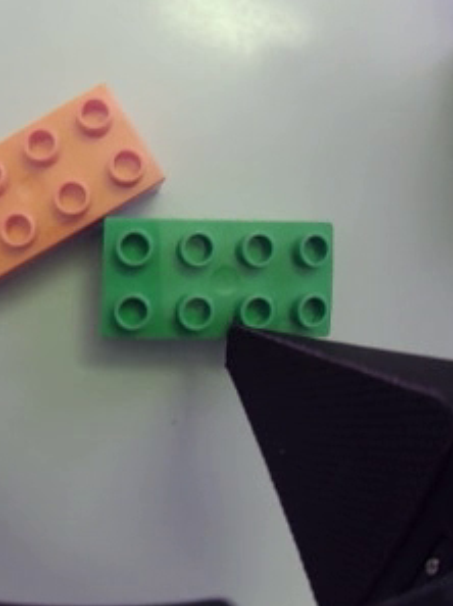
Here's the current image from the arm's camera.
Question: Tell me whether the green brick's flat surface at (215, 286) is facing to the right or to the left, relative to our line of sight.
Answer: right

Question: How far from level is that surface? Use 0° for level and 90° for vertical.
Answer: 1°

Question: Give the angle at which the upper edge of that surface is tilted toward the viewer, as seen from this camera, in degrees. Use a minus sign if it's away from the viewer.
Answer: 5

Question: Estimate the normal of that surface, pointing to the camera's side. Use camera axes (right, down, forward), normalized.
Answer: x=0.23, y=0.12, z=-0.97

